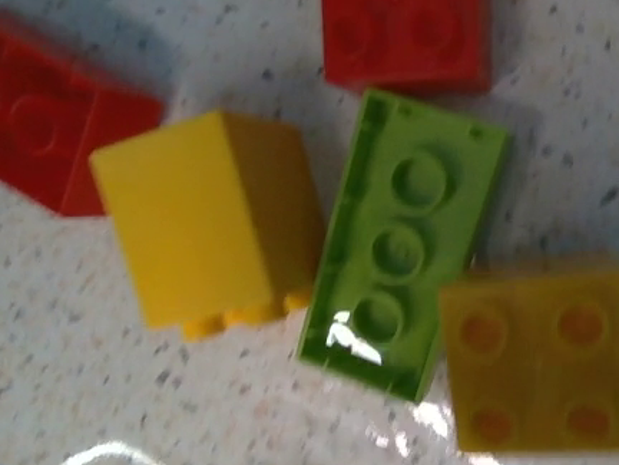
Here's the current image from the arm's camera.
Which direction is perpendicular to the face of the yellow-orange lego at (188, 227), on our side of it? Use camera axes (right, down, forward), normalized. [-0.43, 0.06, -0.90]
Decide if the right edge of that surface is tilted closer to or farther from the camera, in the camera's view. closer to the camera
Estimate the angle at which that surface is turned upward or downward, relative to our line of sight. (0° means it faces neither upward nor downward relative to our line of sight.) 5 degrees downward
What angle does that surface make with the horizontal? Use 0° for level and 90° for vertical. 1 degree
